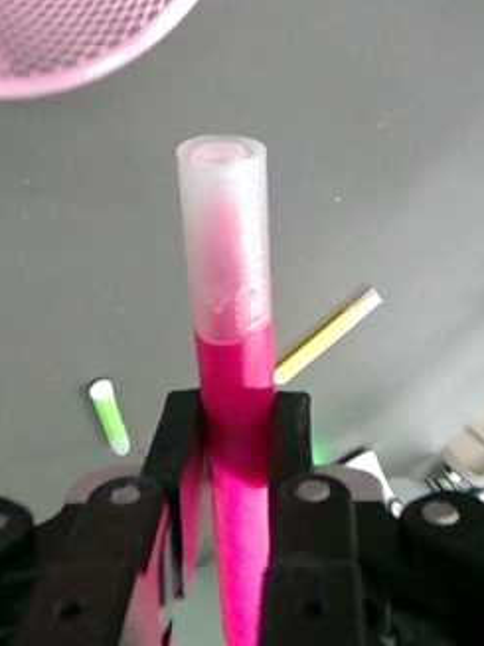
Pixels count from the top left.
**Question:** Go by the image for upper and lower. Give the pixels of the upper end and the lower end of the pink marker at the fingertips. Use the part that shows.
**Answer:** (x=224, y=136) and (x=248, y=645)

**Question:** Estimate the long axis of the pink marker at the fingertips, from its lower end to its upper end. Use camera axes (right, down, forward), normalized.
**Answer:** x=-0.04, y=-0.87, z=-0.49

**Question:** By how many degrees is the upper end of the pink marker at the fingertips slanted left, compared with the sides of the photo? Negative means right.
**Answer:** 3

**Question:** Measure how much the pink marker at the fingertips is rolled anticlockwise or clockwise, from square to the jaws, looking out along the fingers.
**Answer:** 0 degrees.

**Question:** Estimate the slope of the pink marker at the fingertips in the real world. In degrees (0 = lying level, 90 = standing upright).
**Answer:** 30 degrees.

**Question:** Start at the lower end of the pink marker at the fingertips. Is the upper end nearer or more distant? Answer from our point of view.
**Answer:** Nearer.

